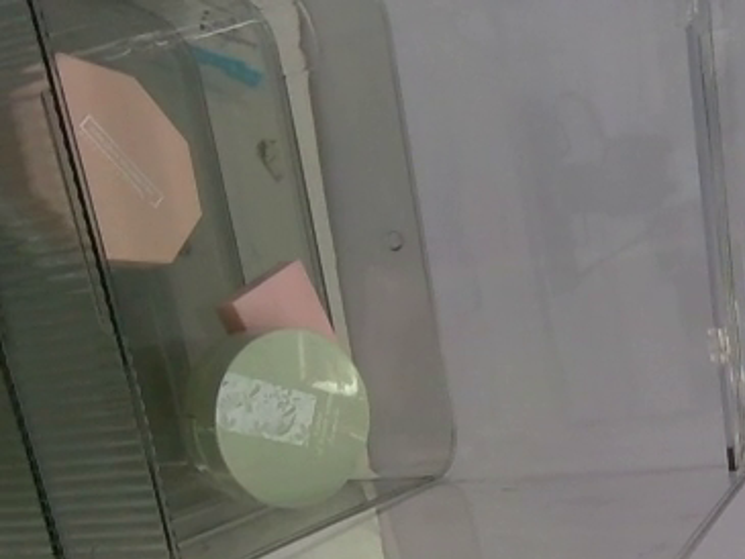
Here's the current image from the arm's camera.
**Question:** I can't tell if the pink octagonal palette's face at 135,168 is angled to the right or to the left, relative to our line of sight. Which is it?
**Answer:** Right

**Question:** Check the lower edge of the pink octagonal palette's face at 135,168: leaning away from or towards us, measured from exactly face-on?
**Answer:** Towards

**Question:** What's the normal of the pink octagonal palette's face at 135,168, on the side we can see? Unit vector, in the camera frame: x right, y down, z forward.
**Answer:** x=0.80, y=-0.16, z=-0.58

